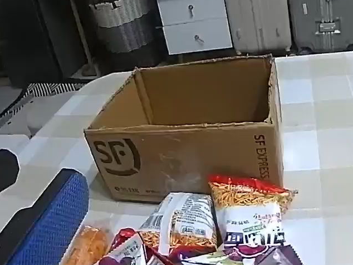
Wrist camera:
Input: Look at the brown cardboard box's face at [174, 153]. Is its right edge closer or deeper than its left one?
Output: Closer
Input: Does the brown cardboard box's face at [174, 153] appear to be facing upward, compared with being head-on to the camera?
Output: No
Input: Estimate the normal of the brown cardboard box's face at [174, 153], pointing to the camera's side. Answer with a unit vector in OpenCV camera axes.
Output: (-0.31, 0.57, -0.76)
